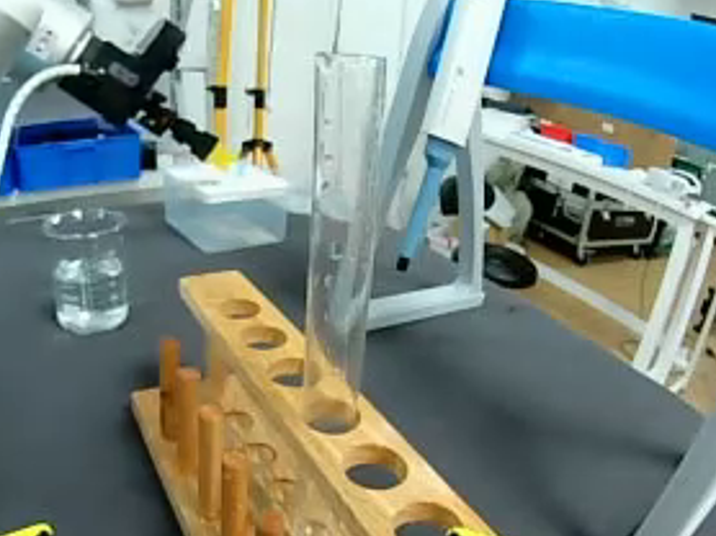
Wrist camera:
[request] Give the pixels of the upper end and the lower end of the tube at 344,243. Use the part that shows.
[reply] 353,55 and 327,432
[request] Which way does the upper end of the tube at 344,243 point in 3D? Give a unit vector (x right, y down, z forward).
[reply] [0.09, -0.91, -0.41]
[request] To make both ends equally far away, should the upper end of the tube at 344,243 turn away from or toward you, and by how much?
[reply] turn it away from me by 25 degrees
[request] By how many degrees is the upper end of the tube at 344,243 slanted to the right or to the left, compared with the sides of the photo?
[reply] right by 4 degrees
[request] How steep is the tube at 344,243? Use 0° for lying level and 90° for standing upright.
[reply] 87 degrees
